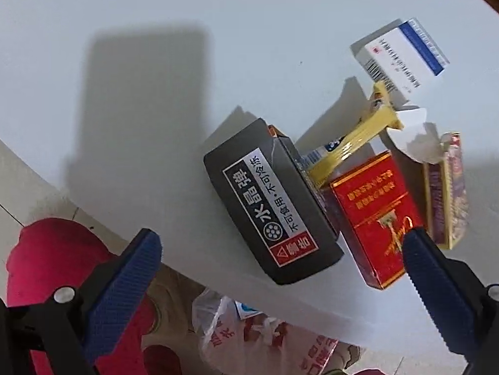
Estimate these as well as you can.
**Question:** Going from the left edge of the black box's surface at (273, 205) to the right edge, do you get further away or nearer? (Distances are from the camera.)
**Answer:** nearer

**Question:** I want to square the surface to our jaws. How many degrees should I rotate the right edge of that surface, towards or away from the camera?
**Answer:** turn it away from the camera by 15 degrees

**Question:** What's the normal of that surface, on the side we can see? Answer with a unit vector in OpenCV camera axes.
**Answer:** x=-0.34, y=0.15, z=-0.93

